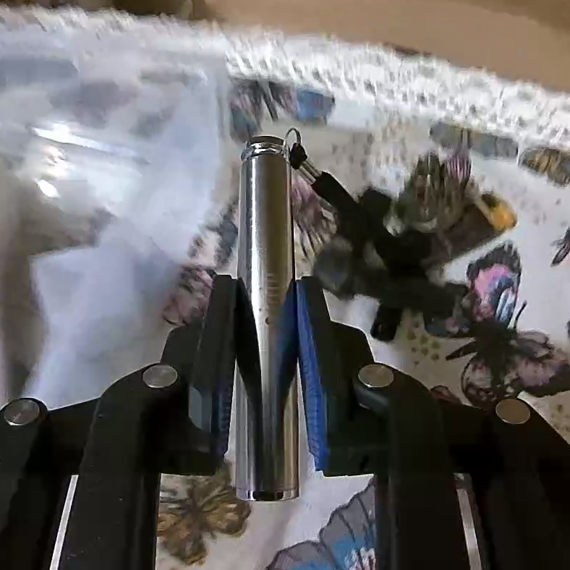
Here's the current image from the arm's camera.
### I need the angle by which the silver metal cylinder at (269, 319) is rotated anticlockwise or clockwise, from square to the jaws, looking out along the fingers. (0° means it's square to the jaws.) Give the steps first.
Ends: upper (268, 136); lower (269, 500)
Axis, lower to upper (right, down, forward): x=-0.02, y=-0.96, z=0.27
Fingers: x=-0.05, y=-0.47, z=0.88
Result: 0°

